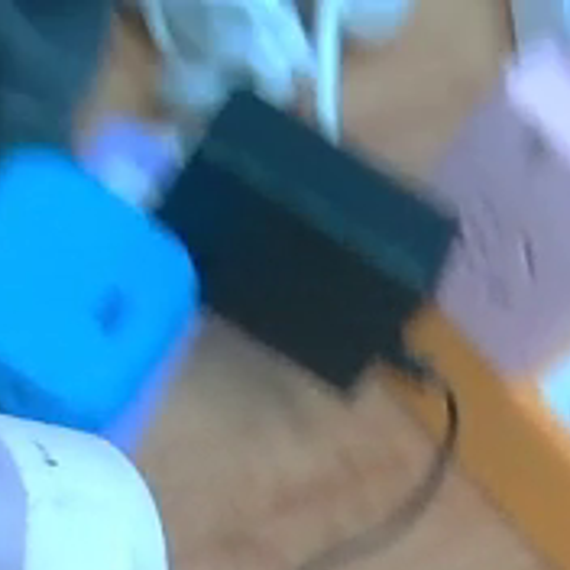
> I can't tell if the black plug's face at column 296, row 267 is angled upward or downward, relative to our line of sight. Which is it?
downward
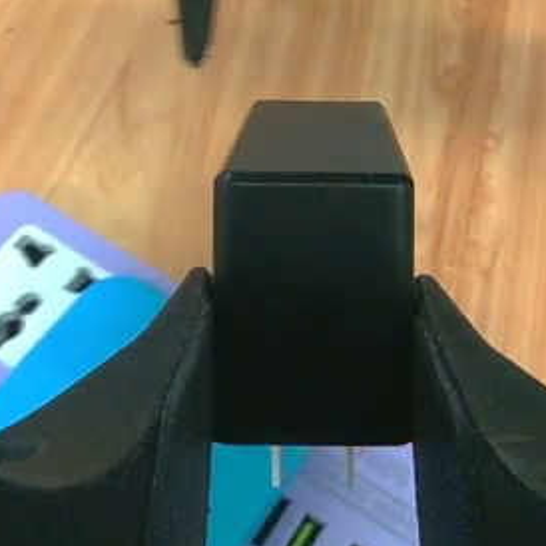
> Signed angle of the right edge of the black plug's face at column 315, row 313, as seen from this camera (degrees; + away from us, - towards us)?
-1
